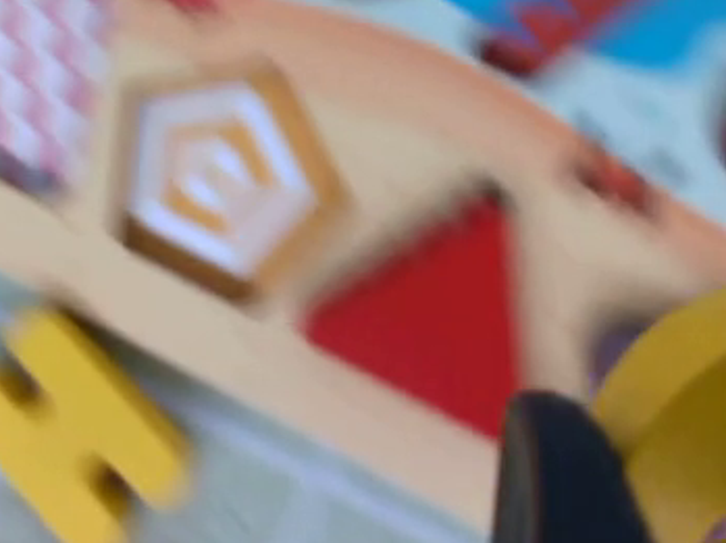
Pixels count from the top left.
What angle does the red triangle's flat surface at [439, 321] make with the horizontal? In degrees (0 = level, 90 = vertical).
1 degree

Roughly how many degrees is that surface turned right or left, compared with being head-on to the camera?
Right by 4 degrees

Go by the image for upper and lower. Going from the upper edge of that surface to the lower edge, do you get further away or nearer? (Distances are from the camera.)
Further away

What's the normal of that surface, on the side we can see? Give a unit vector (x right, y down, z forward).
[0.02, 0.11, -0.99]

